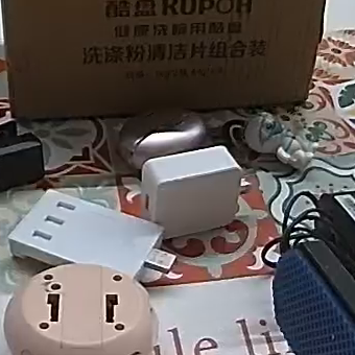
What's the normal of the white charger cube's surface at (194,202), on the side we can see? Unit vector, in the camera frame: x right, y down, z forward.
[0.37, 0.56, -0.74]

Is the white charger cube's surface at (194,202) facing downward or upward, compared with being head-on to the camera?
Down.

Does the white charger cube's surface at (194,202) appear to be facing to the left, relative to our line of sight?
No.

